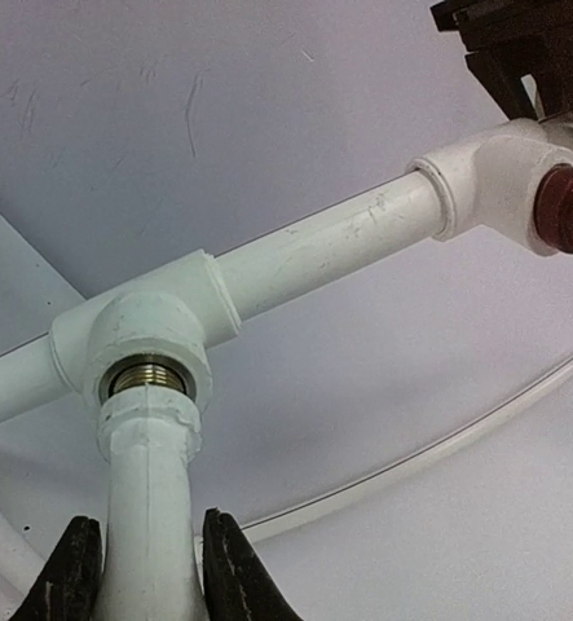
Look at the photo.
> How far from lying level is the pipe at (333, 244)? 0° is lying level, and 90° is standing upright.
83°.
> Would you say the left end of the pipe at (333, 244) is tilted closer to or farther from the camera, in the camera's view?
Closer to the camera.
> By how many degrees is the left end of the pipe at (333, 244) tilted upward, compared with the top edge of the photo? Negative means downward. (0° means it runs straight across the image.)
-24
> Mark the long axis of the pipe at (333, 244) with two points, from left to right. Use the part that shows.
(228, 290) and (438, 197)
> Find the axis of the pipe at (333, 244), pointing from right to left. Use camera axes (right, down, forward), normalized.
[-0.90, 0.40, -0.17]
